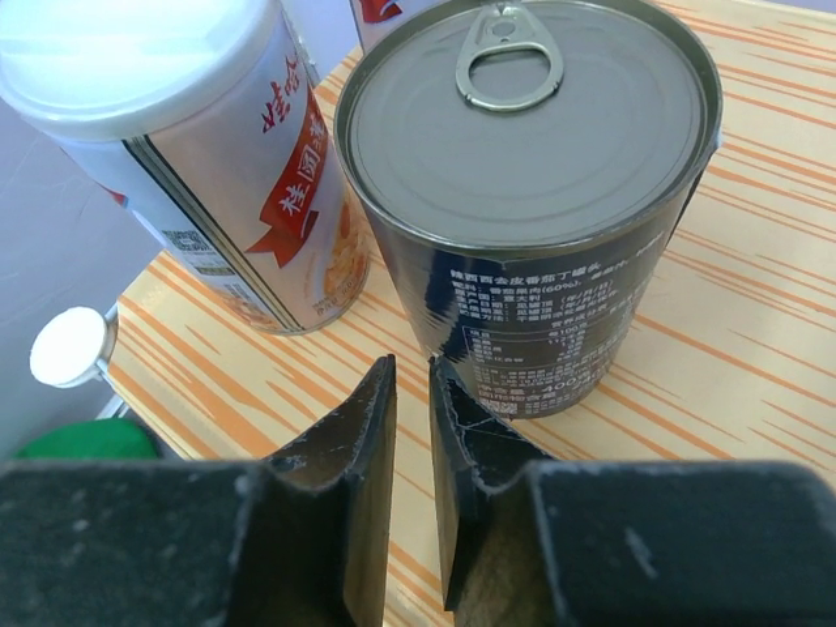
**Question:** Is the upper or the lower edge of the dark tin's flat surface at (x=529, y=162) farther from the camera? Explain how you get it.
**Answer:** Normal (right, down, forward): (-0.17, -0.42, -0.89)
Result: Upper

